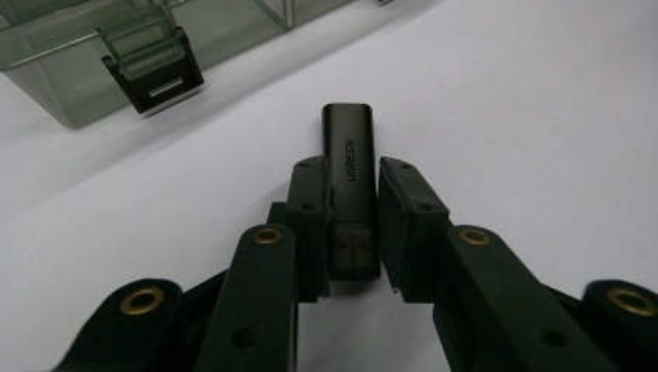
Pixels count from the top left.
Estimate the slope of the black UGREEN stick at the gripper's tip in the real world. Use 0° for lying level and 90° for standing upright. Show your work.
Ends: lower x=358, y=279; upper x=346, y=103
Axis, upper to lower (right, down, forward): [0.04, 0.91, -0.41]
Up: [0.04, -0.44, -0.89]
Result: 2°
